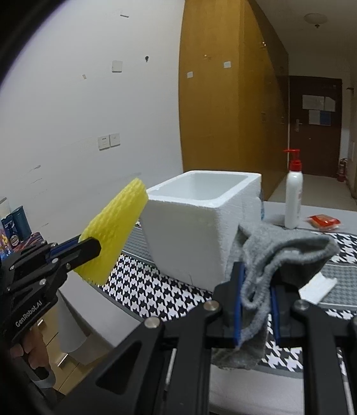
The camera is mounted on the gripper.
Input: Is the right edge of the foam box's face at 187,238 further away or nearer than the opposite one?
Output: nearer
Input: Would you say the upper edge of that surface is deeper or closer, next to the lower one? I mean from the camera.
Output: closer
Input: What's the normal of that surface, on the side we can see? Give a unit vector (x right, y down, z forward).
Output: (-0.62, 0.38, -0.68)
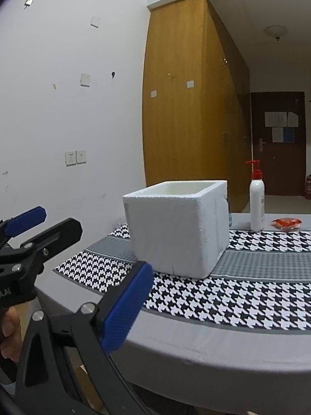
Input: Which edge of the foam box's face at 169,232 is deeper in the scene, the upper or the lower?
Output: lower
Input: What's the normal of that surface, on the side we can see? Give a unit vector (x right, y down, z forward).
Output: (-0.56, 0.27, -0.78)
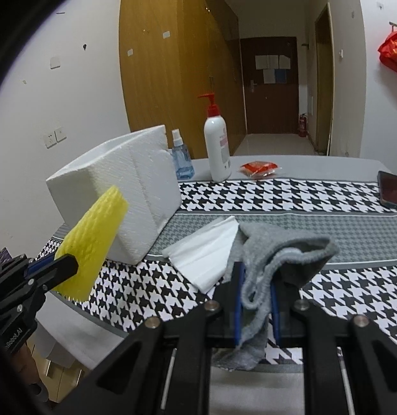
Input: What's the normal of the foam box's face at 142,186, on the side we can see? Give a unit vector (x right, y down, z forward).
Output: (0.91, 0.02, -0.42)
